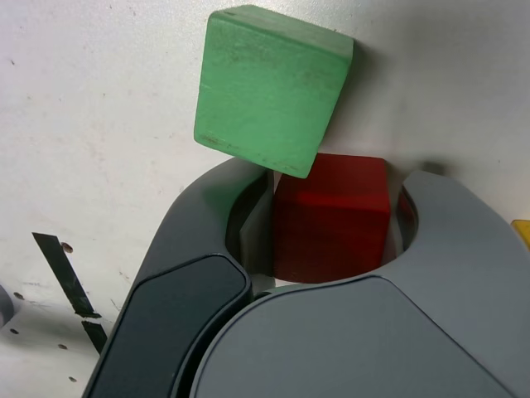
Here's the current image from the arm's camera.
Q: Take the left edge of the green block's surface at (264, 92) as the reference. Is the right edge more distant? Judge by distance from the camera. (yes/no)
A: No.
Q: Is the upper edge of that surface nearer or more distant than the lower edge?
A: Nearer.
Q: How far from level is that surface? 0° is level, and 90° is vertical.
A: 3 degrees.
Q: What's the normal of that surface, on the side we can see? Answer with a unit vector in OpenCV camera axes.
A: x=-0.22, y=0.51, z=-0.83
